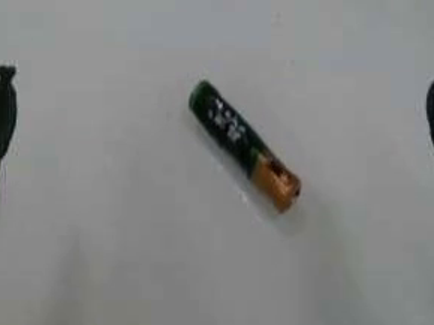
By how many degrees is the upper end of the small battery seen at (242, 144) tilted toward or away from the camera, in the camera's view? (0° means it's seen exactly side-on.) Away by 19°
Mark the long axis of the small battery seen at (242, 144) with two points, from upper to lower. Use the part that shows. (193, 90) and (293, 201)
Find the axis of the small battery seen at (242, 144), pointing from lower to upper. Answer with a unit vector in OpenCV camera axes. x=-0.71, y=-0.62, z=0.33
